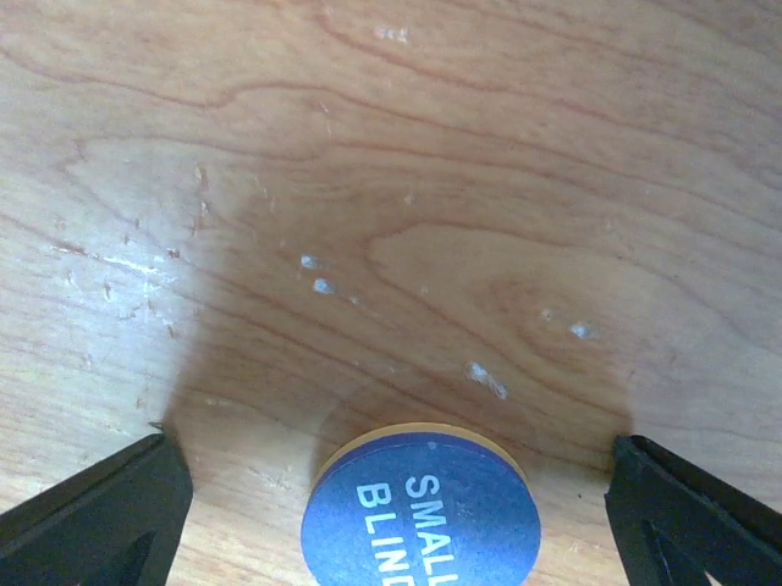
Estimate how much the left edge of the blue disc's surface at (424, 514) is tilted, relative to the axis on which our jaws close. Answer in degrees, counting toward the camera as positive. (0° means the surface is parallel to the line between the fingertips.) 1
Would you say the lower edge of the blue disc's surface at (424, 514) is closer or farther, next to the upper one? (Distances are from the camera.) Farther
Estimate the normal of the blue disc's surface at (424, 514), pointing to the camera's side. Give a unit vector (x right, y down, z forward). [-0.01, 0.30, -0.95]
